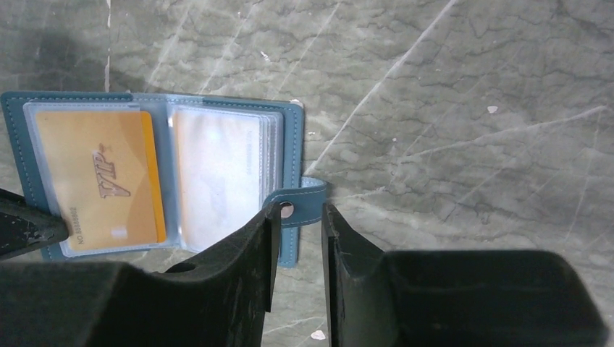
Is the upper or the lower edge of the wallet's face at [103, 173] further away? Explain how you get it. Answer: Normal (right, down, forward): (0.25, 0.34, -0.90)
Result: Lower.
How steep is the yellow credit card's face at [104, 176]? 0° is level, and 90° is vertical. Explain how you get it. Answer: Normal (right, down, forward): (0.26, 0.35, -0.90)
Up: (-0.22, 0.33, -0.92)
Result: 28°.
